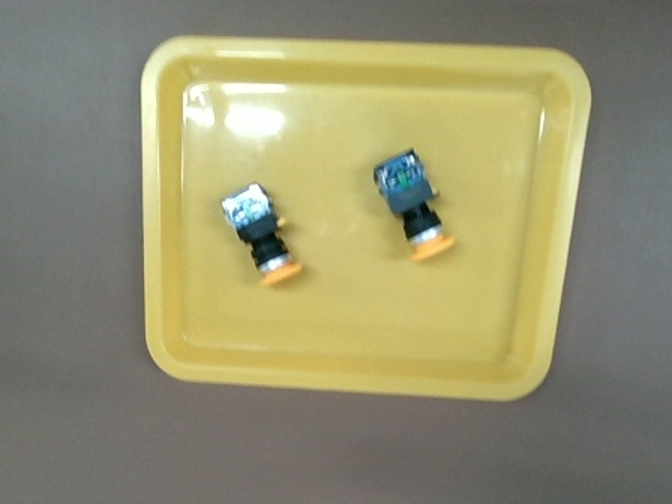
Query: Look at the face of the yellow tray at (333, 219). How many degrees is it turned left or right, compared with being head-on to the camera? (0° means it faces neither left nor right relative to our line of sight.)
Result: 1 deg left
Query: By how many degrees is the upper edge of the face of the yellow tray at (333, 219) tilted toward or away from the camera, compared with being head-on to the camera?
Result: 0 deg
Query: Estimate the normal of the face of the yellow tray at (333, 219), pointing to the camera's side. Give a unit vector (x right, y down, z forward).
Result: x=-0.01, y=0.06, z=-1.00
